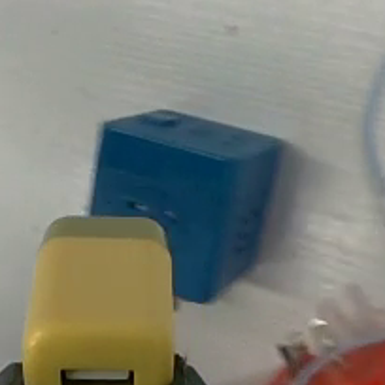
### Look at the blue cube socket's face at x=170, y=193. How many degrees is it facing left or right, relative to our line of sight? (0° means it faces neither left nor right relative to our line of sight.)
left by 23 degrees

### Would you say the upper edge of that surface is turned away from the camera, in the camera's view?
no

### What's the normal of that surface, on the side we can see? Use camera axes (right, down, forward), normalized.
x=-0.36, y=0.19, z=-0.91

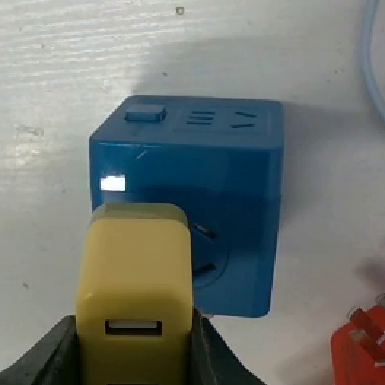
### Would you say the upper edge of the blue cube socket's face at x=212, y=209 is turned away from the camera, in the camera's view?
no

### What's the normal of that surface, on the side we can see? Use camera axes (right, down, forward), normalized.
x=-0.12, y=0.39, z=-0.91

